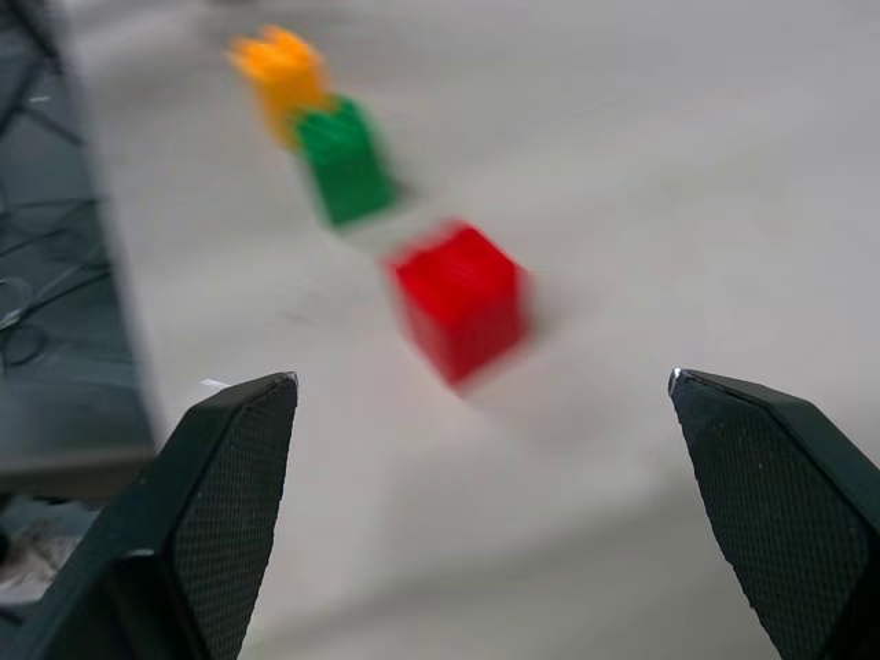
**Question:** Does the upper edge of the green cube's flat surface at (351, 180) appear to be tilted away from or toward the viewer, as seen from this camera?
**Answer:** Toward

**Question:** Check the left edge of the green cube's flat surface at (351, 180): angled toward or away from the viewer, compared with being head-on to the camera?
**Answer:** Toward

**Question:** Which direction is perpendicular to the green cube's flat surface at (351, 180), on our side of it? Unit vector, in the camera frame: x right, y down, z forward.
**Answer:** x=0.40, y=0.65, z=-0.64

